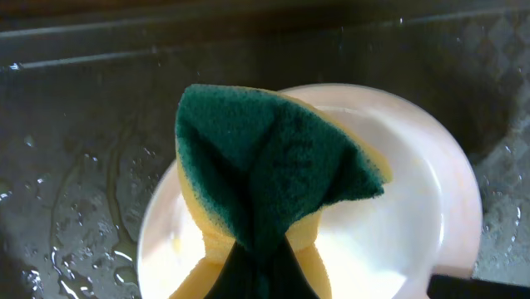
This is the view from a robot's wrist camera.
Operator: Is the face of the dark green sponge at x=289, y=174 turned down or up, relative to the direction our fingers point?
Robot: Up.
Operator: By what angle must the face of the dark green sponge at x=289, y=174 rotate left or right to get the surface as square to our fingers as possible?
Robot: 0 deg.
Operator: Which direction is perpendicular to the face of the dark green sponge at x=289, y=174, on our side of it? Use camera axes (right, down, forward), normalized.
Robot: x=0.01, y=0.01, z=-1.00
